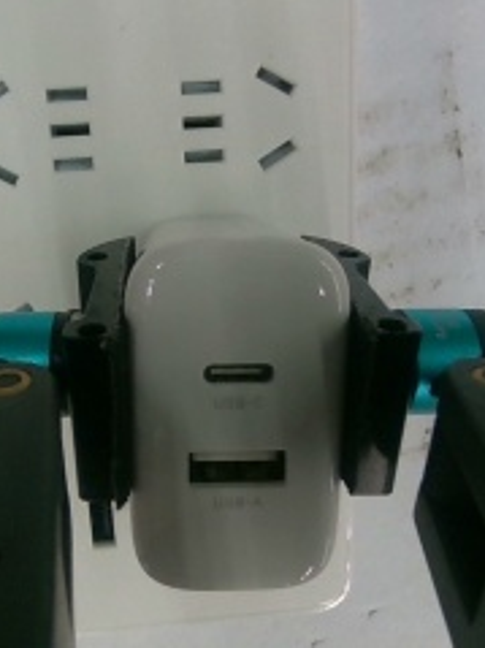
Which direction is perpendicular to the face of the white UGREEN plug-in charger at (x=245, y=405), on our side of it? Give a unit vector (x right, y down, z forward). (0.12, 0.22, -0.97)
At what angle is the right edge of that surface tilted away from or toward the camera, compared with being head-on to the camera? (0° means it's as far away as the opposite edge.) Away by 8 degrees
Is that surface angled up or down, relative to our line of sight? Down
